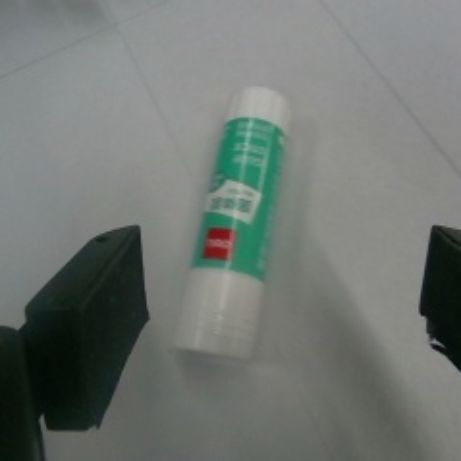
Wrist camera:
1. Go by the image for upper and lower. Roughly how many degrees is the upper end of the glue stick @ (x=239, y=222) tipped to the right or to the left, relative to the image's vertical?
Right by 11 degrees.
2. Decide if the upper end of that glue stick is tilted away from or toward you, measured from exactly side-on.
Away.
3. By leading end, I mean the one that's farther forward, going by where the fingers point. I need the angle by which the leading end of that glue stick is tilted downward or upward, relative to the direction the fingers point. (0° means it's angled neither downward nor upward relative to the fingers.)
Up by 55 degrees.
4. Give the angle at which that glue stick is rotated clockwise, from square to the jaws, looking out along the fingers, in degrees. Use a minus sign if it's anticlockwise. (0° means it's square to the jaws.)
12
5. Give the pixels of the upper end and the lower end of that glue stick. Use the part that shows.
(x=265, y=89) and (x=213, y=354)
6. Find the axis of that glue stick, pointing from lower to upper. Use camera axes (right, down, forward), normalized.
(0.19, -0.94, 0.30)
